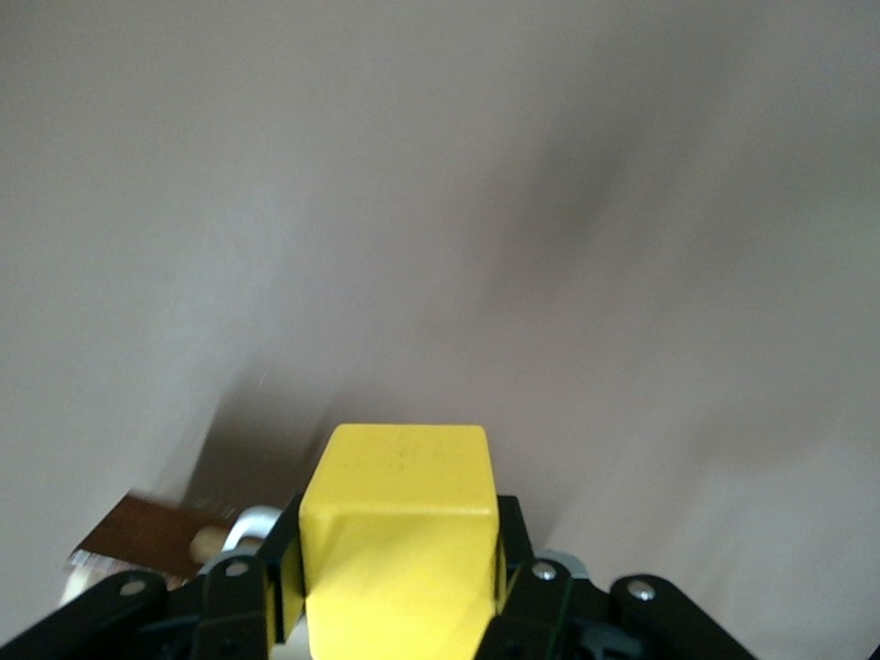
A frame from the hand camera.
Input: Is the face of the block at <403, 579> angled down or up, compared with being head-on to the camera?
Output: Down
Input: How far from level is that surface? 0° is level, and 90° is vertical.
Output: 8°
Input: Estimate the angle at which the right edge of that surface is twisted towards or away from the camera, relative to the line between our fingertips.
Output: Towards the camera by 2°
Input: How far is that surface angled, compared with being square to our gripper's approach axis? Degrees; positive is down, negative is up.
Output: 6
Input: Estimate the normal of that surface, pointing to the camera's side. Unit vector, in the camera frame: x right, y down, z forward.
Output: (-0.03, 0.22, -0.97)
